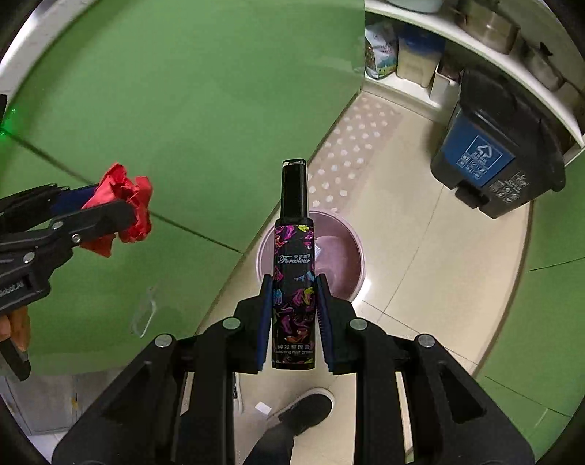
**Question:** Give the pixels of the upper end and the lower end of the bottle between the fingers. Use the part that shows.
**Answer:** (292, 159) and (295, 369)

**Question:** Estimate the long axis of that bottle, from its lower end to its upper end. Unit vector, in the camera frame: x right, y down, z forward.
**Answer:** x=-0.01, y=-0.92, z=0.40

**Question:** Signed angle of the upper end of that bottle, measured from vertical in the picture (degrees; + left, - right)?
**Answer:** 1

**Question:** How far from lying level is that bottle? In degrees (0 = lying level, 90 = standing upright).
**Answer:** 9°

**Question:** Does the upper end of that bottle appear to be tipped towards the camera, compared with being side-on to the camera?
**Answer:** nope

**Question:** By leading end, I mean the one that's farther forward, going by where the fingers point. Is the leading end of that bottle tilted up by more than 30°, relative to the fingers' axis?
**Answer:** yep

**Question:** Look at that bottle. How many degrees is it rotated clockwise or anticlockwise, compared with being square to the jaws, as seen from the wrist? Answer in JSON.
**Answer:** {"direction": "anticlockwise", "degrees": 1}

